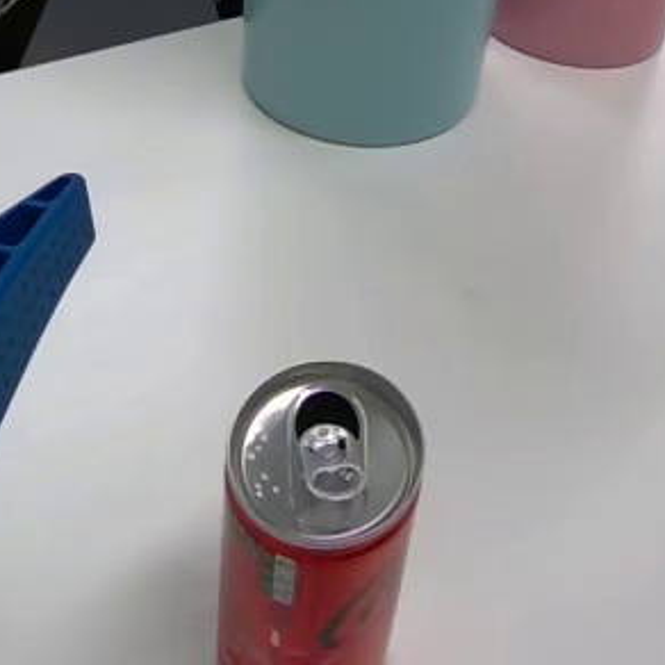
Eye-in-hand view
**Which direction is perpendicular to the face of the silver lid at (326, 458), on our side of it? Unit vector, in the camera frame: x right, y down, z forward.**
x=0.08, y=-0.64, z=-0.76

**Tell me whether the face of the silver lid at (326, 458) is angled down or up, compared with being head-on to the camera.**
up

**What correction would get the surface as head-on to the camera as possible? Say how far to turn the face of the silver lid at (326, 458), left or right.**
turn it left by 5 degrees

